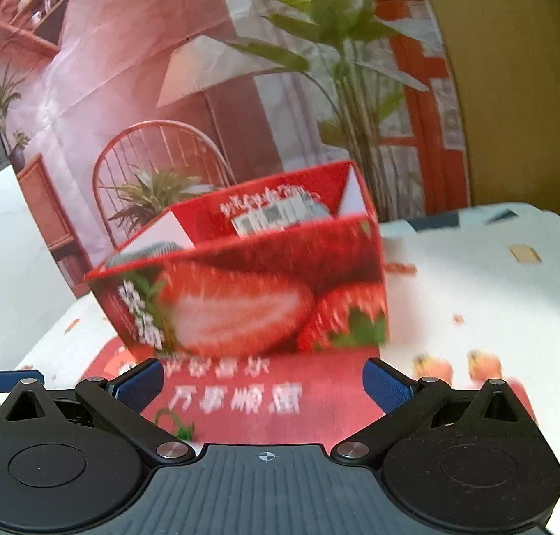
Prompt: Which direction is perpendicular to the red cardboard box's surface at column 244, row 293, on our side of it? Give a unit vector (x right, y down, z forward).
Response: [-0.17, 0.50, -0.85]

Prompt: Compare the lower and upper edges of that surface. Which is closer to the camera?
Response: upper

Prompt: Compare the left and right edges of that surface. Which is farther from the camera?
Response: left

